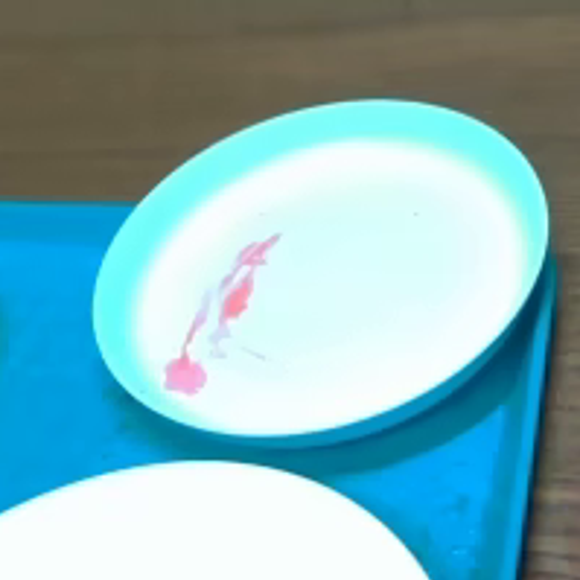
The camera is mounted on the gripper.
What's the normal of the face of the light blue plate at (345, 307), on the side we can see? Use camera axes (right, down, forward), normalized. [-0.23, -0.71, -0.66]
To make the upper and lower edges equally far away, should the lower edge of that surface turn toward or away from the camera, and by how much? turn it 45° away from the camera
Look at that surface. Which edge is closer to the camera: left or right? right
